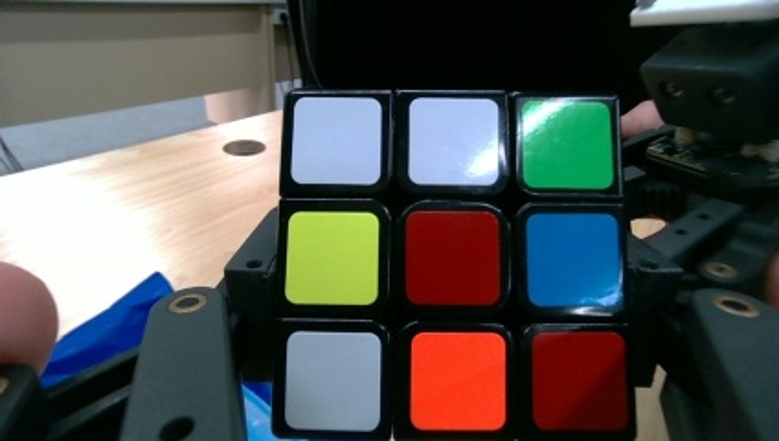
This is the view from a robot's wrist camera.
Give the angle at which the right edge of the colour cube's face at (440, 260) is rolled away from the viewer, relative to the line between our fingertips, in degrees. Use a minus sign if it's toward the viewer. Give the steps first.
Normal (right, down, forward): x=-0.07, y=-0.06, z=-1.00
Line between the fingertips: x=1.00, y=0.01, z=0.00
Result: -4
